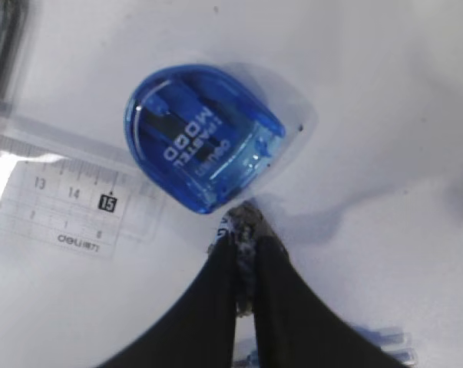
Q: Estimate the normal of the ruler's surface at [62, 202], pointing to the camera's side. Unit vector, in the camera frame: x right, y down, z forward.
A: (-0.06, 0.26, -0.96)
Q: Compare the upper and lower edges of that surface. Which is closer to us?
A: upper
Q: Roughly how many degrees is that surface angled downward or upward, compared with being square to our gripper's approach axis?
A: up by 11°
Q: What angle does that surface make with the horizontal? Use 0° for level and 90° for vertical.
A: 3°
